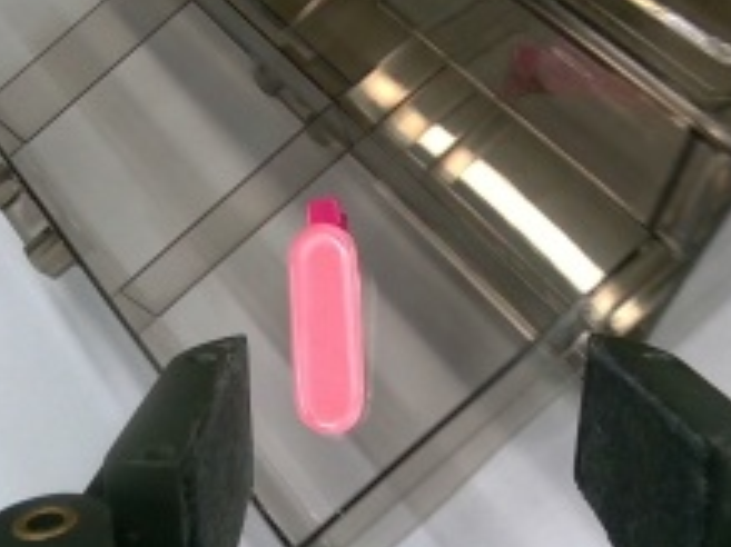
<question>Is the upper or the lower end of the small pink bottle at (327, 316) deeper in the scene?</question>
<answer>the upper end</answer>
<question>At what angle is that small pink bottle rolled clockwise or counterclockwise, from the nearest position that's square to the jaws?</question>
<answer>counterclockwise by 3°</answer>
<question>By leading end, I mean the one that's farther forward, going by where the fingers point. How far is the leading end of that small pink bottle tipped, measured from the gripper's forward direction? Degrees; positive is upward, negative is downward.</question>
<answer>66</answer>
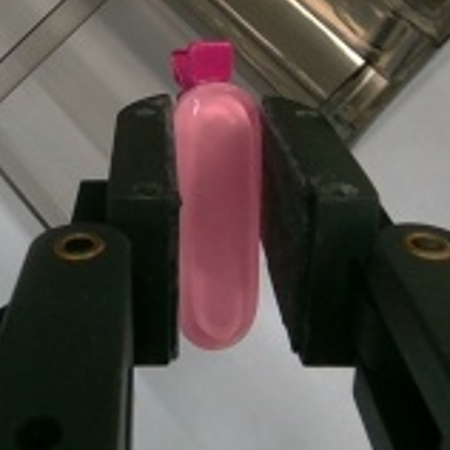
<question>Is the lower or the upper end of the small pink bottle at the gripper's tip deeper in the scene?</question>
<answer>the lower end</answer>
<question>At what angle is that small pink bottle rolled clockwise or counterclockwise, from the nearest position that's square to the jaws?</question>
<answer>0°</answer>
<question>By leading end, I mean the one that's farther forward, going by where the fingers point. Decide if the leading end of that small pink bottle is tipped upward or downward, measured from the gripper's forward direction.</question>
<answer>upward</answer>
